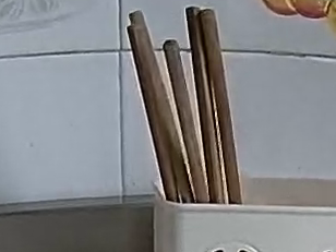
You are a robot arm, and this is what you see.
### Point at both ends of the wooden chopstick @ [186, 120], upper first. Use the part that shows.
[169, 39] and [202, 201]

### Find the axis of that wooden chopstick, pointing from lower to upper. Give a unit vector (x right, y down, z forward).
x=-0.18, y=-0.85, z=-0.50

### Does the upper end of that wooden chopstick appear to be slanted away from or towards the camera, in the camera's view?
towards

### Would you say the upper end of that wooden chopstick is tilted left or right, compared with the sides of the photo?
left

